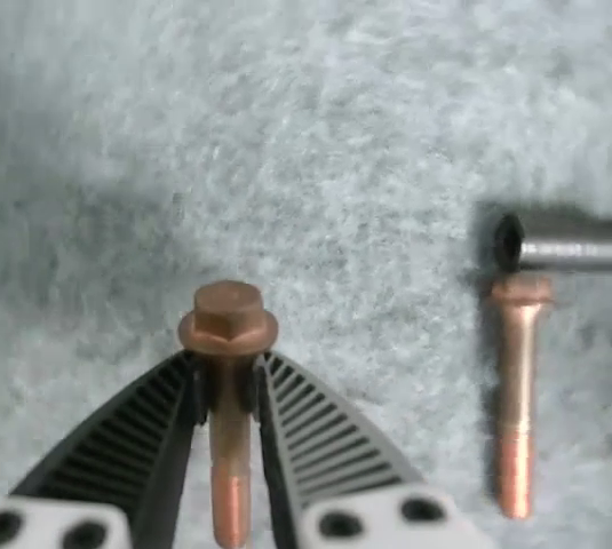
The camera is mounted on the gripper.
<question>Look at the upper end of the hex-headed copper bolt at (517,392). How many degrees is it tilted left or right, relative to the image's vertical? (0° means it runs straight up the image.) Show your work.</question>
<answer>Ends: upper (519,274); lower (514,518)
Result: right by 1°</answer>
